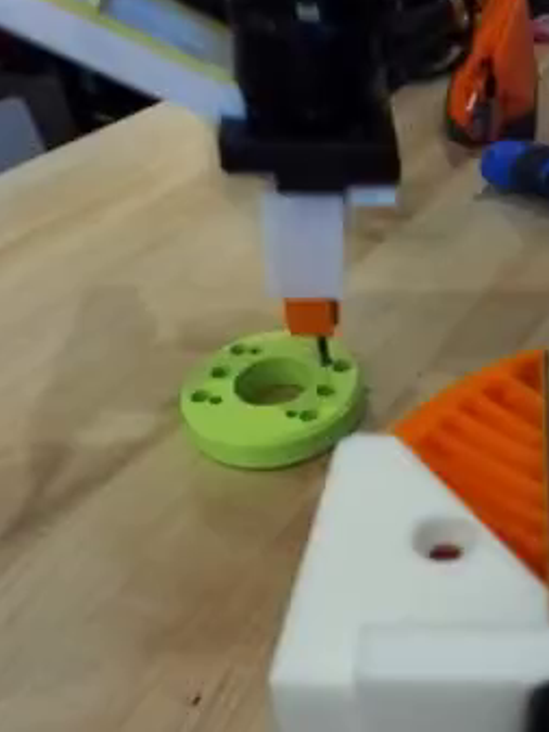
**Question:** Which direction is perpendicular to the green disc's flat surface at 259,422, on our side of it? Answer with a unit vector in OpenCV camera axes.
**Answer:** (-0.17, -0.77, -0.62)

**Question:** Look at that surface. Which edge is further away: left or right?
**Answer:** left

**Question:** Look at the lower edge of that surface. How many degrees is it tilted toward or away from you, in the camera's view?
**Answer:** toward by 47°

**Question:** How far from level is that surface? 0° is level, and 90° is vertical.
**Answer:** 1°

